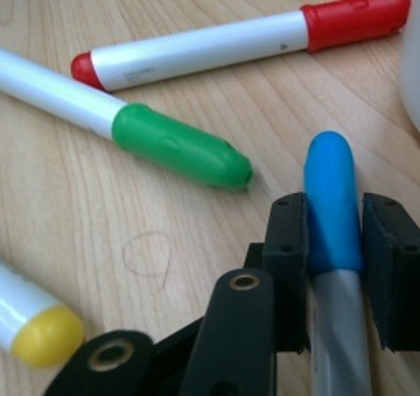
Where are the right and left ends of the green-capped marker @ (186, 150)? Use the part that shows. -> (251, 177) and (113, 119)
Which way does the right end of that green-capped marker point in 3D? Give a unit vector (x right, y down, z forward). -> [0.84, 0.39, -0.37]
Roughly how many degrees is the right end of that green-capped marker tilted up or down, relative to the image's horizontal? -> 23° down
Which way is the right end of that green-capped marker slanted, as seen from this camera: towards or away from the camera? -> towards
